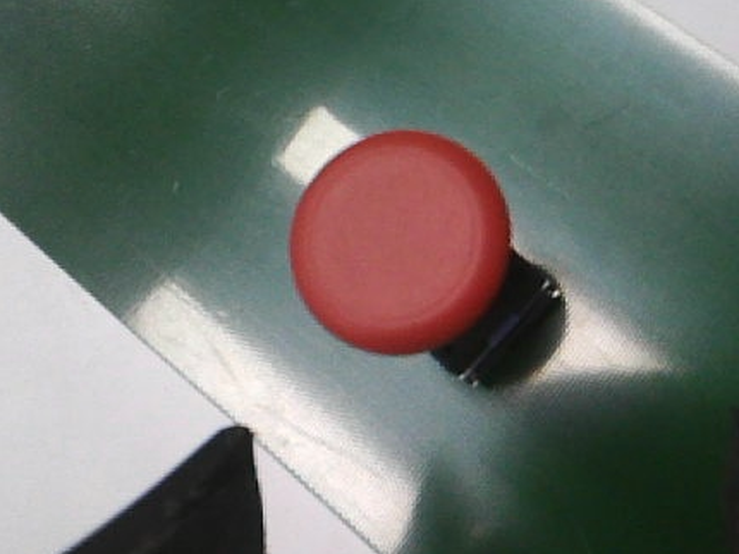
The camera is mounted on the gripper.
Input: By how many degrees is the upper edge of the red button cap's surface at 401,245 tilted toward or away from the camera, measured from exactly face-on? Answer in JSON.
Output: {"direction": "away", "degrees": 10}
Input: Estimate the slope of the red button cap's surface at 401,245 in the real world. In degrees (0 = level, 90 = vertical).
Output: 1 degree.
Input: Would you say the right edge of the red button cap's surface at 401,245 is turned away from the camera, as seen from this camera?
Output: Nope.
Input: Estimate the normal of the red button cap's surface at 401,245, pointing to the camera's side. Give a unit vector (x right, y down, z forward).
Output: x=-0.27, y=-0.13, z=-0.95
